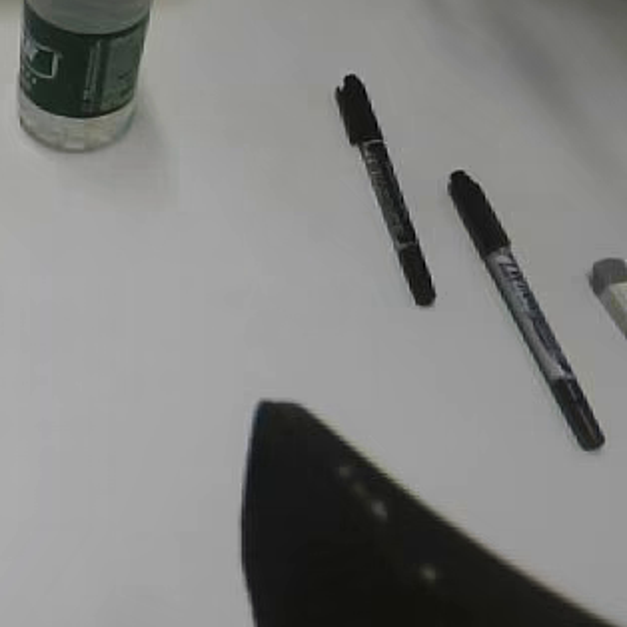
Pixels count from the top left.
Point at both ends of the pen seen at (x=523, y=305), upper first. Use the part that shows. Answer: (x=455, y=172) and (x=595, y=448)
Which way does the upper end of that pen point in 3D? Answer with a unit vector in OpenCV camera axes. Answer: [-0.25, -0.82, 0.51]
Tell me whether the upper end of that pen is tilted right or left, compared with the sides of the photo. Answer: Left
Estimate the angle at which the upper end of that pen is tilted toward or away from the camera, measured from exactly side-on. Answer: 28° away
